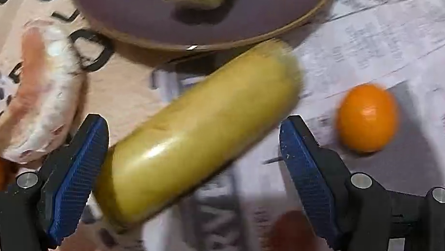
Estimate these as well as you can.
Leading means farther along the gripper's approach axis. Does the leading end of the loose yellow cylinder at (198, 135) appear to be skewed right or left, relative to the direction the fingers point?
right

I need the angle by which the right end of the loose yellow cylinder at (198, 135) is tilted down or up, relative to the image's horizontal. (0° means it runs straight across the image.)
39 degrees up

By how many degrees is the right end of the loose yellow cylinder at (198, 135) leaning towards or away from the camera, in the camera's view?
8 degrees away from the camera

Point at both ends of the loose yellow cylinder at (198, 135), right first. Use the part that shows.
(294, 52) and (97, 211)

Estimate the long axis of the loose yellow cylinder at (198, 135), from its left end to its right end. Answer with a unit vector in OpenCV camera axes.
[0.75, -0.63, 0.20]

